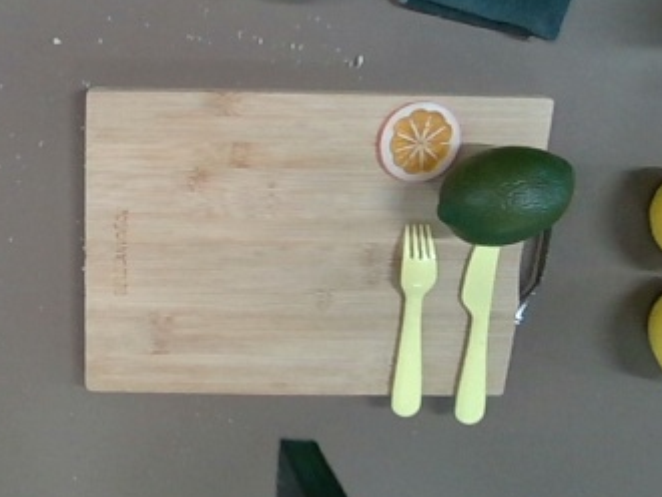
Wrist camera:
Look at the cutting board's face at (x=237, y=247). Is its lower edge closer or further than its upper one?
Further

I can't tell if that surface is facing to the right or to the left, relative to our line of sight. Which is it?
To the right

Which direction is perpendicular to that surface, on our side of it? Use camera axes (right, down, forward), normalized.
(0.24, 0.37, -0.90)

